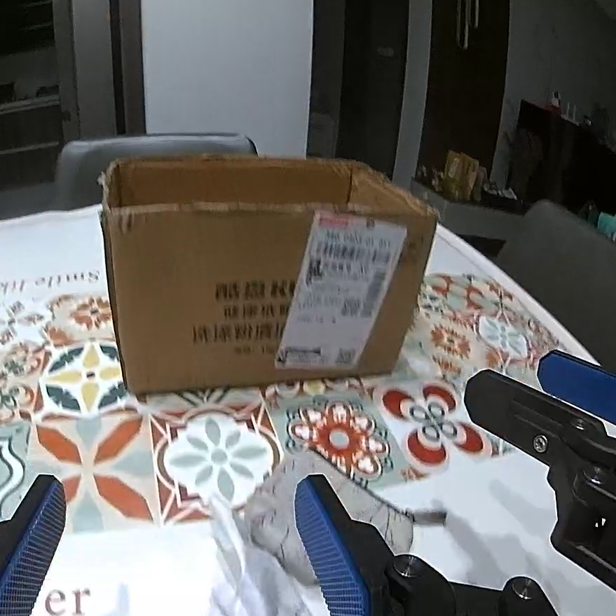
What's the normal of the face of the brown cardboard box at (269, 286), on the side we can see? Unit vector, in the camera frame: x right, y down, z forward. x=0.32, y=0.54, z=-0.78
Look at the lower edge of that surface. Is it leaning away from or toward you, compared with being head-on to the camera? Away
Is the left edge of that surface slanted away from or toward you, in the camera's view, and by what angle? 17° toward
